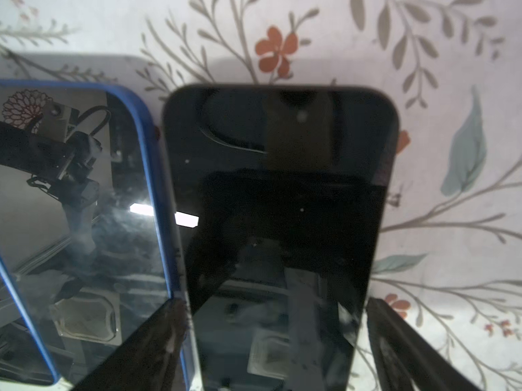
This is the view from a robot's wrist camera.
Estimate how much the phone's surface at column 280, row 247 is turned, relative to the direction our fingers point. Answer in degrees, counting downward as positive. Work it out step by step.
Normal (right, down, forward): x=-0.10, y=0.42, z=-0.90
Fingers: x=0.05, y=-0.50, z=0.87
Result: -5

